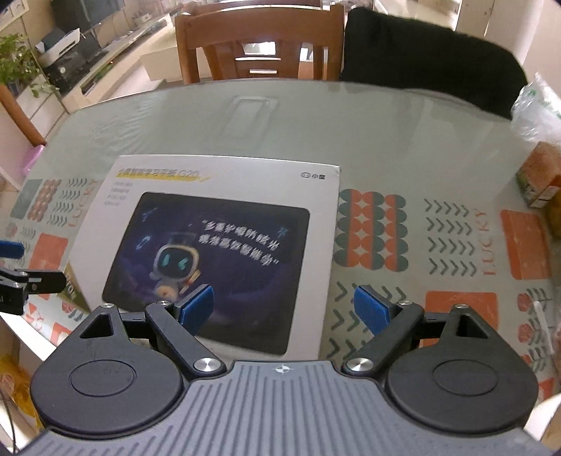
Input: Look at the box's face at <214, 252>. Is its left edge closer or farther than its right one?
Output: Farther.
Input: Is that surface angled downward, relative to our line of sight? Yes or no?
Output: No.
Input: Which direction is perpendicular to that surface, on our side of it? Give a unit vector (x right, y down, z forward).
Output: x=-0.08, y=-0.46, z=-0.88
